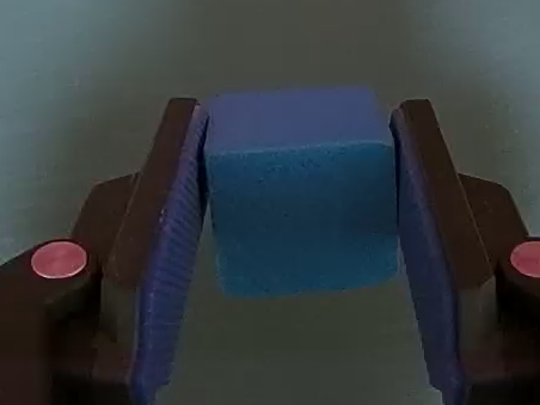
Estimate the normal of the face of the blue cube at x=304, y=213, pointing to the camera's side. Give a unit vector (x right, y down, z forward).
x=0.03, y=0.50, z=-0.86
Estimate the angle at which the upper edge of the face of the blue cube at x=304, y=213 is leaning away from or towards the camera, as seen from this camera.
31 degrees towards
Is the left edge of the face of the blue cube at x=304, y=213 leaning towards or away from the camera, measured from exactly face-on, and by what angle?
5 degrees towards
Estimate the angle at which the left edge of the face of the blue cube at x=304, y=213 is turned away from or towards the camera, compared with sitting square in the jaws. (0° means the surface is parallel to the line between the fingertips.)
3 degrees towards
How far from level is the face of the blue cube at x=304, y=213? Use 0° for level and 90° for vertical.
52 degrees
